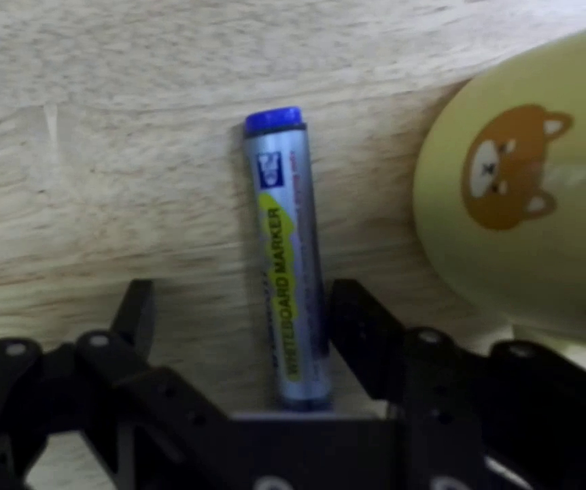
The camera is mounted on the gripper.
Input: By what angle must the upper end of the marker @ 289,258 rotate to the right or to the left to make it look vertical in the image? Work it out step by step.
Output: Ends: upper 273,109; lower 305,410
Result: turn it 6 degrees to the right
